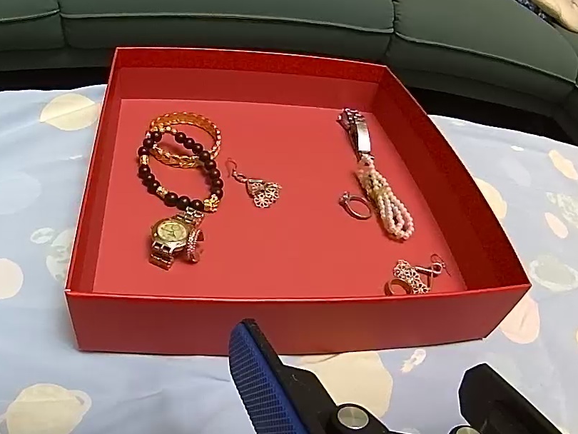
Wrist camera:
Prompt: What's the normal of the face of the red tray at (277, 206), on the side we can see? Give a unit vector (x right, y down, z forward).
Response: x=0.22, y=-0.70, z=-0.68

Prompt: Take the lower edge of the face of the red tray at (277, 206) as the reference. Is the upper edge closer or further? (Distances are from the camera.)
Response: further

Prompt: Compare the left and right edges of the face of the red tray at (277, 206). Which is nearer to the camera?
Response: left

